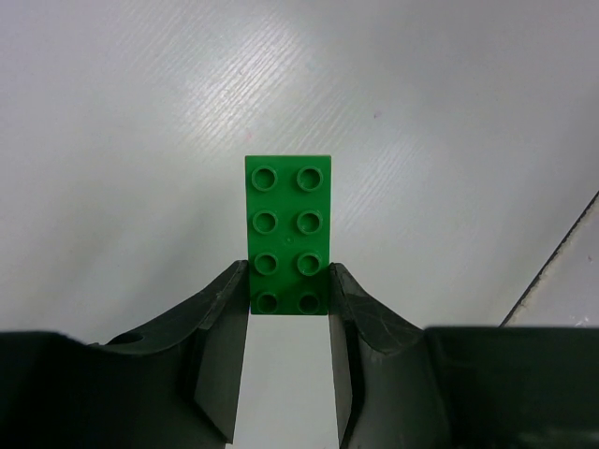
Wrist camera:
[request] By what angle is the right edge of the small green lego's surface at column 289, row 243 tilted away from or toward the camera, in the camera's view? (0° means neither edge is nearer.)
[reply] toward by 2 deg
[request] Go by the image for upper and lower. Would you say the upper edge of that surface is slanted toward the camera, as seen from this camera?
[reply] yes
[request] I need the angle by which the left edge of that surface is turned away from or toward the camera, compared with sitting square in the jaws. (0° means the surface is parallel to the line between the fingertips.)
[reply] 0 deg
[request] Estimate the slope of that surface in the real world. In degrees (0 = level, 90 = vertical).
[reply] 18 deg
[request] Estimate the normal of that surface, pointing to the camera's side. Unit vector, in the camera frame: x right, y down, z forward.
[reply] x=-0.01, y=0.14, z=-0.99
